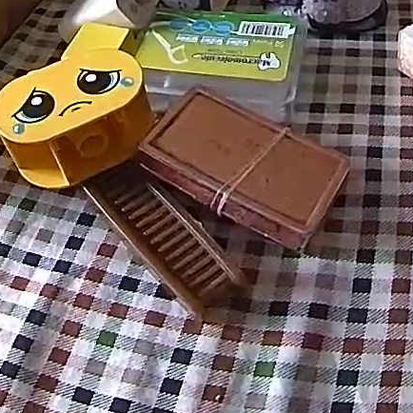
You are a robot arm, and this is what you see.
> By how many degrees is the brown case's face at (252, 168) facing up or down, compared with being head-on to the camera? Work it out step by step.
Normal (right, down, forward): (-0.01, -0.54, -0.84)
Result: 36 degrees up
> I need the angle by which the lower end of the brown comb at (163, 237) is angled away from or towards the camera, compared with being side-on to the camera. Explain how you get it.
Ends: lower (226, 302); upper (103, 169)
Axis, upper to lower (right, down, forward): (0.62, 0.65, -0.45)
Result: 28 degrees towards
